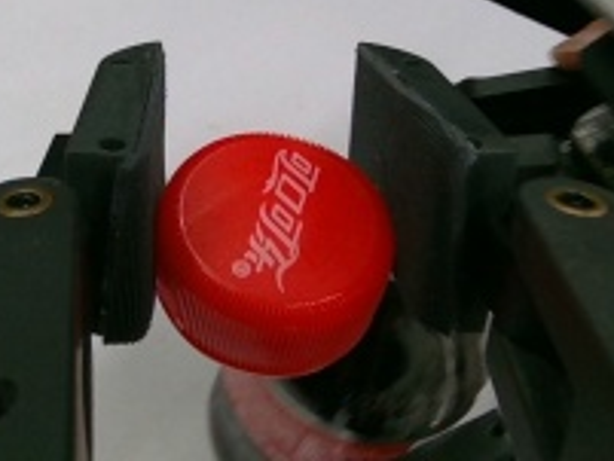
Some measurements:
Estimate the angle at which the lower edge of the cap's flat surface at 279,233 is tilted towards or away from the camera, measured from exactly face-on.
towards the camera by 29°

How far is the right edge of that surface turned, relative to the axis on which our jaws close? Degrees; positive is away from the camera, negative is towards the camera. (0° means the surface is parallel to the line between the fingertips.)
5

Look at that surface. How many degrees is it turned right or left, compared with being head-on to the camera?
right by 11°

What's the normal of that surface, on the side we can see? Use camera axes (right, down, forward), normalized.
[0.20, -0.48, -0.85]

